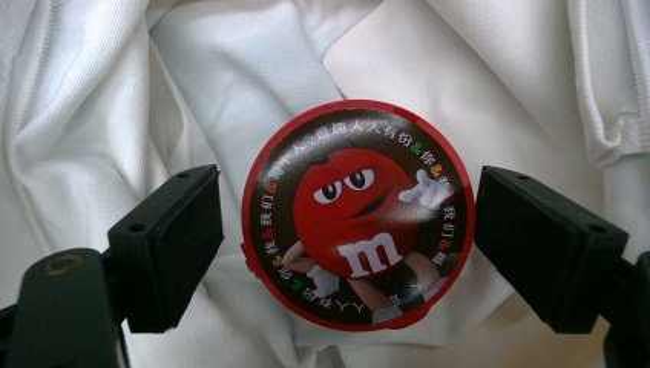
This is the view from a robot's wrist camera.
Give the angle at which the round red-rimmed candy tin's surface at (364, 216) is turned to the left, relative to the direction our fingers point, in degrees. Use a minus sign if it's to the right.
1
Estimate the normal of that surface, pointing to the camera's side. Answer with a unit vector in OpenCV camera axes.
(-0.01, 0.03, -1.00)
